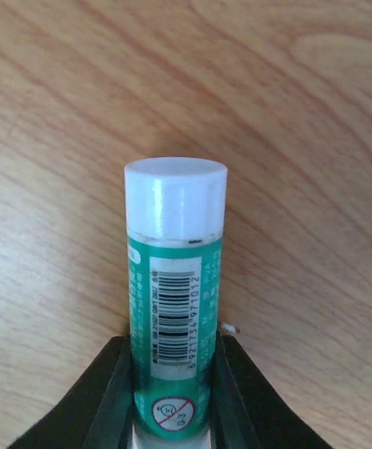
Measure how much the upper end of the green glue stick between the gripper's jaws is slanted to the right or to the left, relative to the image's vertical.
0°
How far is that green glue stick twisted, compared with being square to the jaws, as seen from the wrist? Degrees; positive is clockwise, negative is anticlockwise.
0
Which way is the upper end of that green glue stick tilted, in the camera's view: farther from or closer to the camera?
Closer
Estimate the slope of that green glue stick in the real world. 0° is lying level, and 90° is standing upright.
2°
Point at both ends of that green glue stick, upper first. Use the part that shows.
(172, 157) and (172, 448)
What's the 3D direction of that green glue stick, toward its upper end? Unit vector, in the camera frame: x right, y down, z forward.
x=0.01, y=-0.95, z=-0.30
